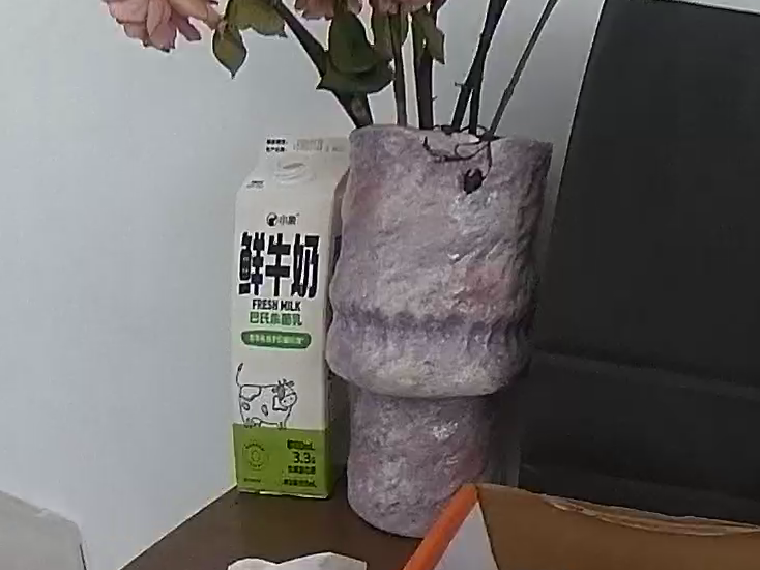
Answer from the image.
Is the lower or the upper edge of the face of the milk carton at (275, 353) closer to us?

upper

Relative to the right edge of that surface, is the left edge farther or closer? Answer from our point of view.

farther

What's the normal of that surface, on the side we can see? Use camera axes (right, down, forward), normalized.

[-0.23, 0.13, -0.96]

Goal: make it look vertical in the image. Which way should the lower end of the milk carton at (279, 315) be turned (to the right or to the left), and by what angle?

turn it 2 deg right

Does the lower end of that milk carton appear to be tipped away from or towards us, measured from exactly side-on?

away

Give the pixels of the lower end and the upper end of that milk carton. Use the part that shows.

(283, 500) and (295, 131)

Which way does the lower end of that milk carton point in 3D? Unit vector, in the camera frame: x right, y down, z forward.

[-0.05, 0.99, 0.13]

